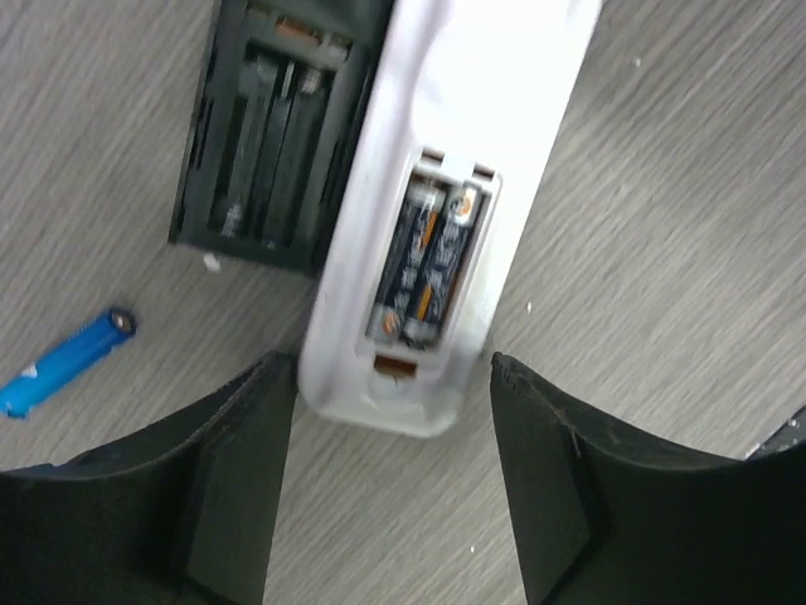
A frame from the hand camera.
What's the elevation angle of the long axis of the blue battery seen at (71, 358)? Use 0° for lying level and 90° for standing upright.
3 deg
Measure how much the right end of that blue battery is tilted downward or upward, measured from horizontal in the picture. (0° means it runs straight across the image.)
Upward by 35 deg
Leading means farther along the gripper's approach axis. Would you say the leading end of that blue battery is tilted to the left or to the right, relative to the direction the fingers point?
To the right
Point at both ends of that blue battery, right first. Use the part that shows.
(132, 315) and (0, 408)
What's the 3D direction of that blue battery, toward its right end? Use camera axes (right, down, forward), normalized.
[0.82, -0.57, -0.02]
